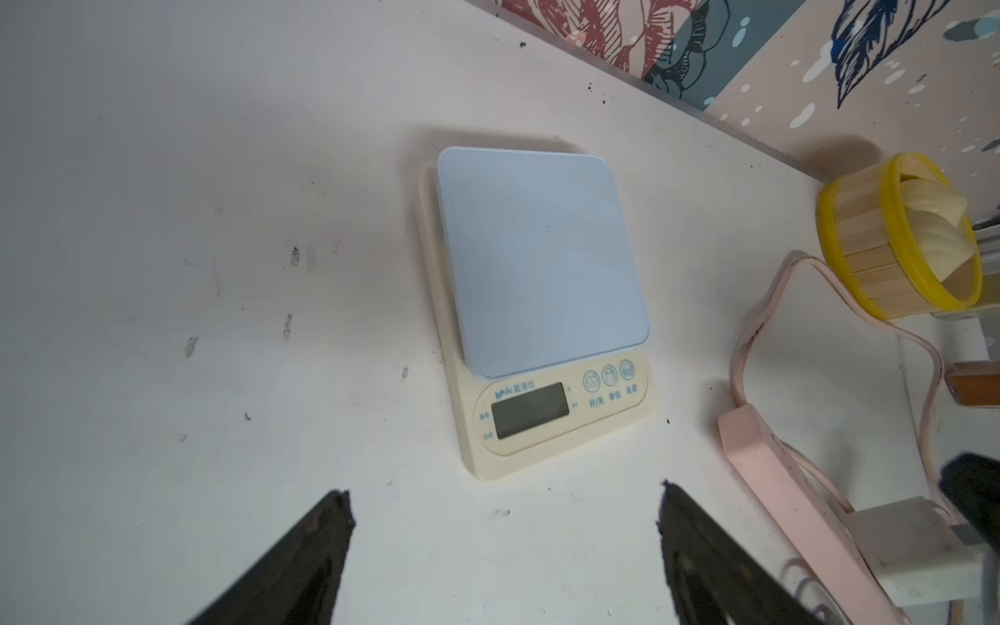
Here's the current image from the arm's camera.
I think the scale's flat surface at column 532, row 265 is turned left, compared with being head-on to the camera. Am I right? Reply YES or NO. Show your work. Normal (right, down, forward): x=0.39, y=-0.18, z=-0.90
Result: NO
